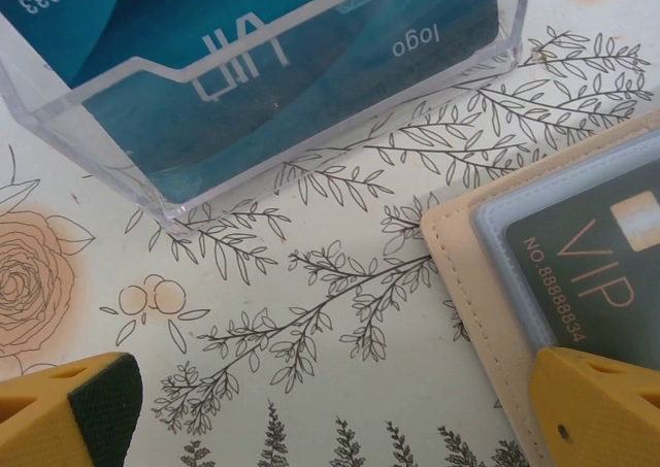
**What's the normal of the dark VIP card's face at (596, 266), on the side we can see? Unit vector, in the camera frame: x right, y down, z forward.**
(-0.10, -0.09, -0.99)

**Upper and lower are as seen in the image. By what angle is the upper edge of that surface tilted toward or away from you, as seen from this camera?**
2° away

